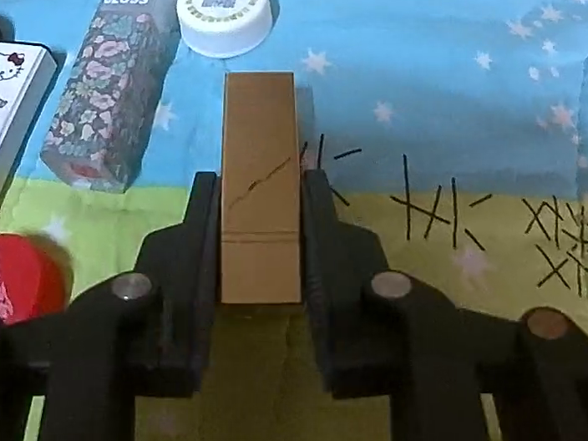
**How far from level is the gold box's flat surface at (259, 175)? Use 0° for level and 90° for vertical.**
4 degrees

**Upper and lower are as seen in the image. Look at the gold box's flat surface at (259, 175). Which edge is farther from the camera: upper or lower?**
The upper edge

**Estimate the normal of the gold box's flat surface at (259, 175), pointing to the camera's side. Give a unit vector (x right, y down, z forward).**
x=0.02, y=-0.39, z=-0.92

